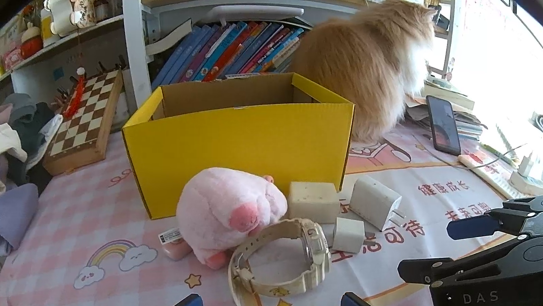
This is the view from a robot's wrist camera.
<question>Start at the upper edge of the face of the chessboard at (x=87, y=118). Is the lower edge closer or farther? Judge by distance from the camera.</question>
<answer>Closer</answer>
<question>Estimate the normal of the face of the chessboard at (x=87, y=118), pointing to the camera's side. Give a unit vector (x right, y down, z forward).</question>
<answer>[0.12, -0.62, -0.77]</answer>
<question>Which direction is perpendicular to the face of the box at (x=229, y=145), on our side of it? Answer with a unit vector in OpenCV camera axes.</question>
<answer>[0.21, 0.44, -0.87]</answer>
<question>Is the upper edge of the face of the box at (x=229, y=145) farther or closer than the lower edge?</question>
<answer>Closer</answer>
